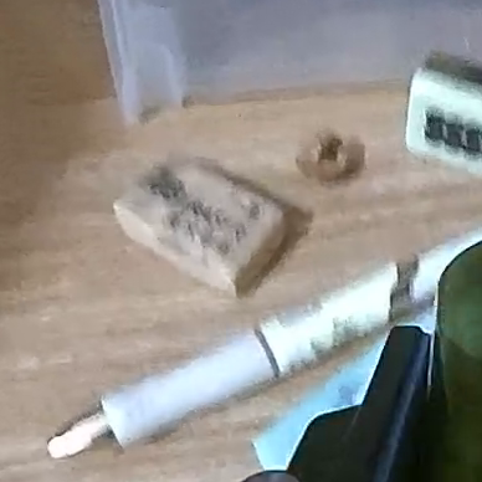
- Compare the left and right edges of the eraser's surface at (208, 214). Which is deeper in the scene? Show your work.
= Normal (right, down, forward): (-0.10, -0.60, -0.80)
Result: the left edge
